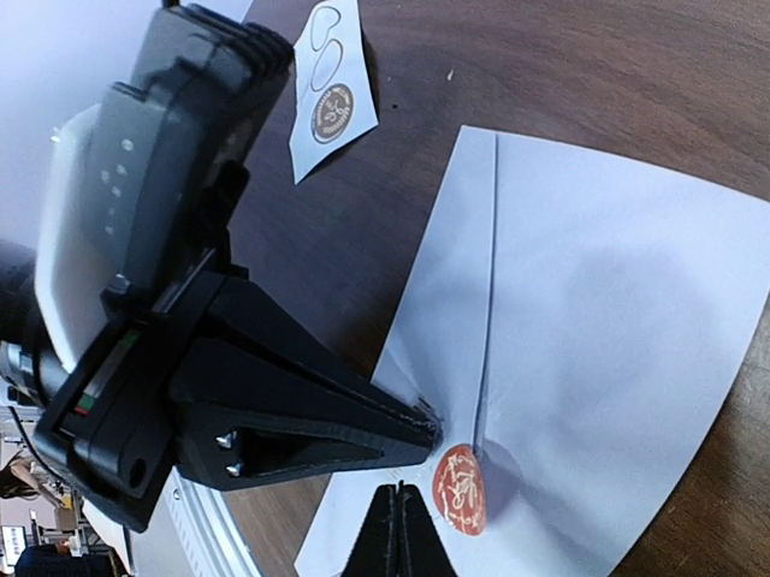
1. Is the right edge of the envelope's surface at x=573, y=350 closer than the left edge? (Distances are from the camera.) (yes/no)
yes
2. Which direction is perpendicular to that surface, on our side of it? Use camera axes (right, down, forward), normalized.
[-0.69, -0.13, -0.71]
